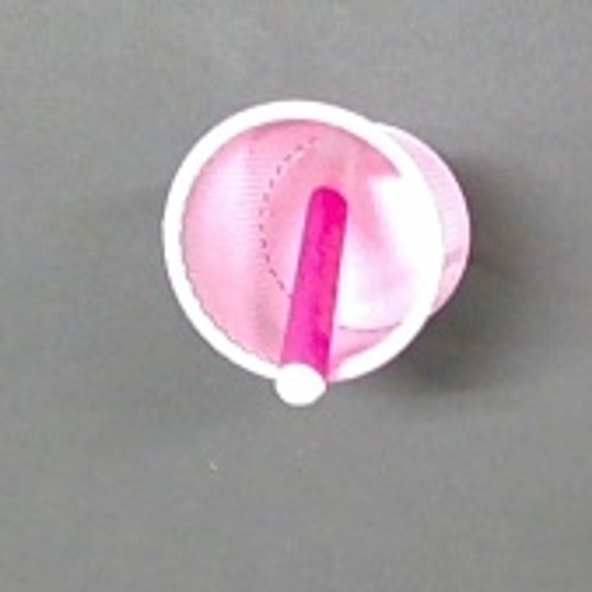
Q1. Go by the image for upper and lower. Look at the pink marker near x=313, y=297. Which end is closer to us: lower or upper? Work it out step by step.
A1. Ends: upper x=330, y=188; lower x=297, y=405
Axis, lower to upper (right, down, forward): [0.12, -0.66, 0.74]
Result: Lower.

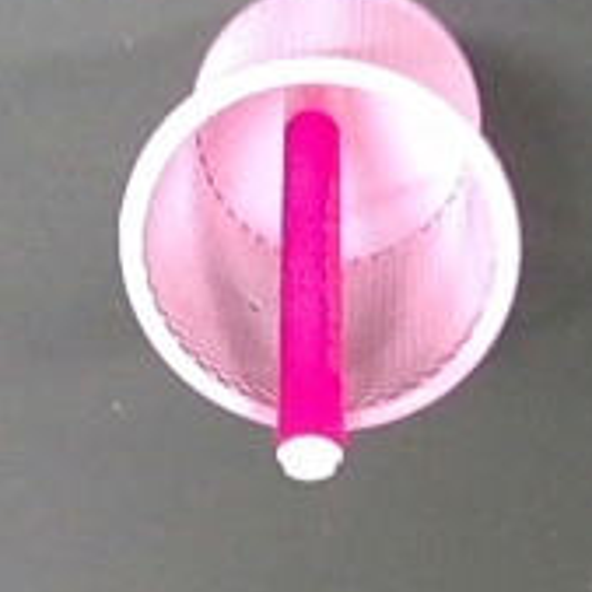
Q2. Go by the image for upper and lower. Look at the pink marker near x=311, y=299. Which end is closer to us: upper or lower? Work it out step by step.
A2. Ends: upper x=309, y=110; lower x=313, y=481
Axis, lower to upper (right, down, forward): [0.00, -0.81, 0.58]
Result: Lower.

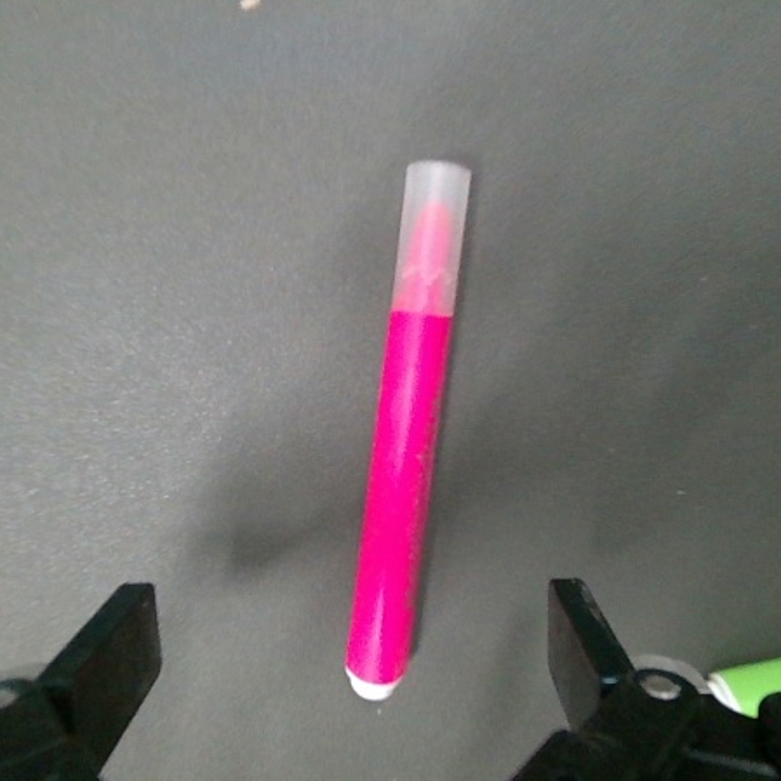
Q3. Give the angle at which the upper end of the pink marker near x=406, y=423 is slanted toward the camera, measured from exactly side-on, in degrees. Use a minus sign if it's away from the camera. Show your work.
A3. Ends: upper x=438, y=161; lower x=371, y=700
Axis, lower to upper (right, down, forward): [0.12, -0.99, -0.07]
Result: 8

